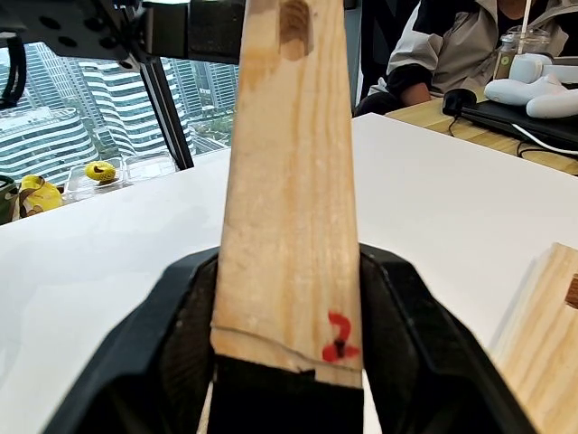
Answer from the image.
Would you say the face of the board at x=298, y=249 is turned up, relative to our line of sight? yes
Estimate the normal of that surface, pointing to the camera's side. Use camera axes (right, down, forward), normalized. (-0.01, -0.39, -0.92)
